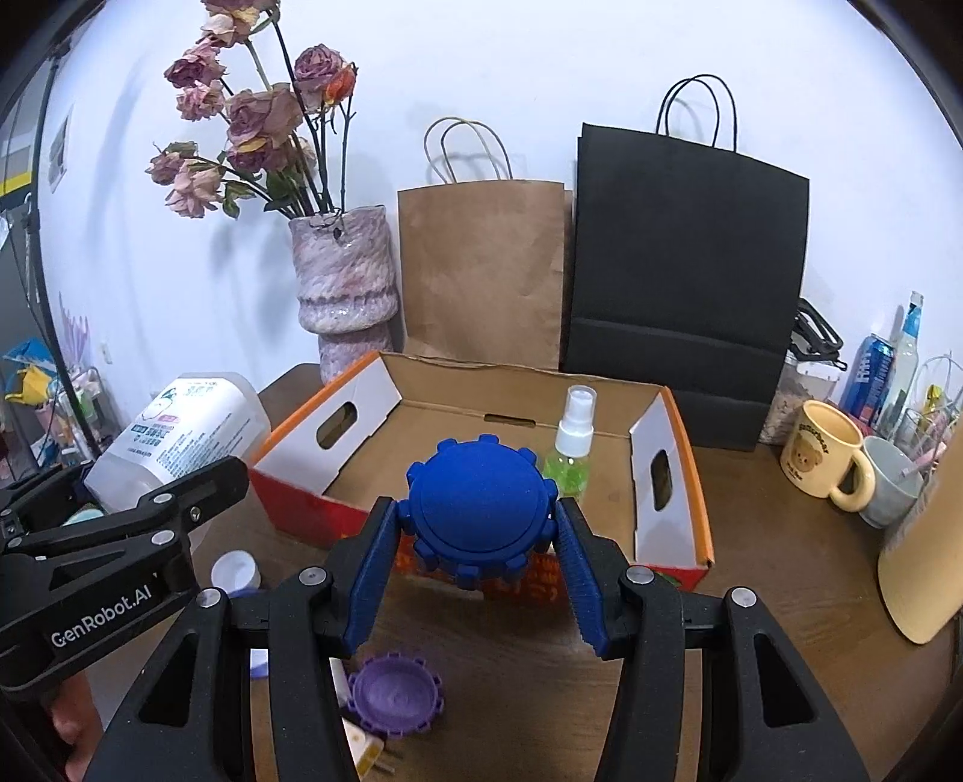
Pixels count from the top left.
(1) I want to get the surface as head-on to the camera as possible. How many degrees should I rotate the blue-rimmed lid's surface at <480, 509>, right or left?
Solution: Turn it left by 5°
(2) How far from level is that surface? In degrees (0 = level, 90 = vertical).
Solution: 21°
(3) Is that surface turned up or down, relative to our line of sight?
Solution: Up
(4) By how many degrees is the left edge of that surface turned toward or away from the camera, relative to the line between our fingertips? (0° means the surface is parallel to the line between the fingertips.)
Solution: Toward by 4°
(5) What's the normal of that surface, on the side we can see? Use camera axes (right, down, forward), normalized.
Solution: (0.08, -0.64, -0.76)
